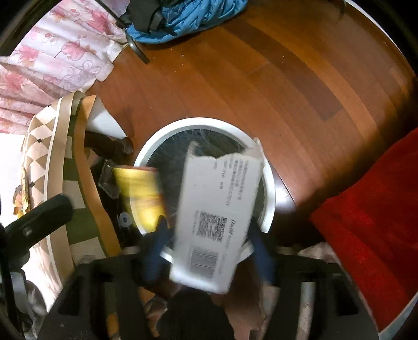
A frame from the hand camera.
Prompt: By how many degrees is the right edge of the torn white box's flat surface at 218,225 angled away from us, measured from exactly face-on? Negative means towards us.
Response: -16

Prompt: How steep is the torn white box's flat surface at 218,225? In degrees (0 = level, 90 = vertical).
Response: 10 degrees

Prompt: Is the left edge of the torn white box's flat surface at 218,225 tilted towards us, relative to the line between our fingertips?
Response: no

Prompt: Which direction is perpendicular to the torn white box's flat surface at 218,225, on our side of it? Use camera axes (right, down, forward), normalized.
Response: [-0.34, -0.22, -0.92]

